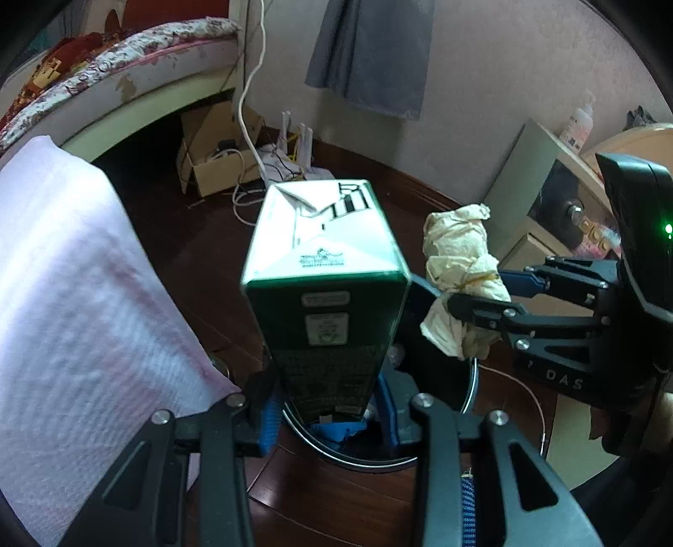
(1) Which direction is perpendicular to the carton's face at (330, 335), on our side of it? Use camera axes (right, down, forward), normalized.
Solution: [0.05, 0.68, -0.73]
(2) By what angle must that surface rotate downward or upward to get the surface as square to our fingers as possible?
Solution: turn it upward by 30°
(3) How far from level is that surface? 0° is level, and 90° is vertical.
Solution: 77°
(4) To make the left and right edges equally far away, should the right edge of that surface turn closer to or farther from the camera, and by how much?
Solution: turn it closer to the camera by 3°
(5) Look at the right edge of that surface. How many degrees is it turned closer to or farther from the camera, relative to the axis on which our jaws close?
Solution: farther from the camera by 1°
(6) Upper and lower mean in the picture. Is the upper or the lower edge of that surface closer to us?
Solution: the upper edge
